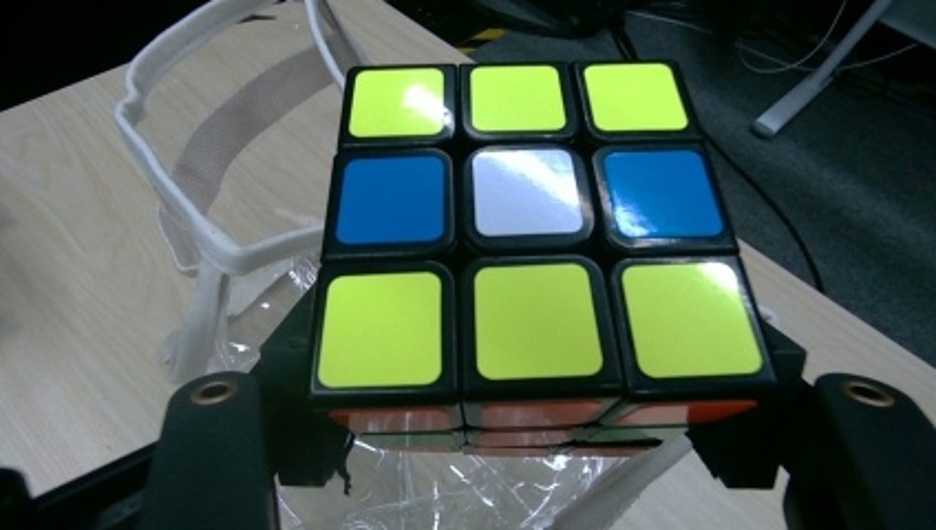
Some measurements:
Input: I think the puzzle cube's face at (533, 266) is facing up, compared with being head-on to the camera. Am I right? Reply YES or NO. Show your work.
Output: Normal (right, down, forward): x=-0.01, y=-0.44, z=-0.90
Result: YES
